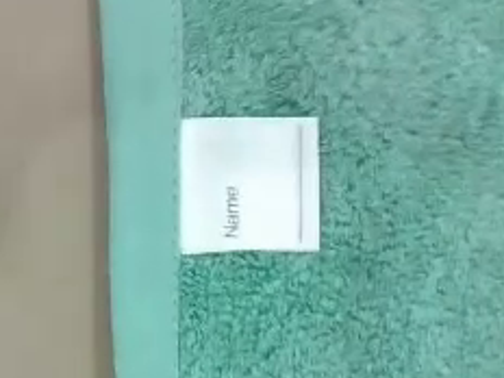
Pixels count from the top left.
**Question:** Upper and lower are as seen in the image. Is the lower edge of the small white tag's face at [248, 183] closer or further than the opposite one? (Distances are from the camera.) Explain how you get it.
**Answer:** Normal (right, down, forward): x=0.25, y=0.19, z=-0.95
Result: Further

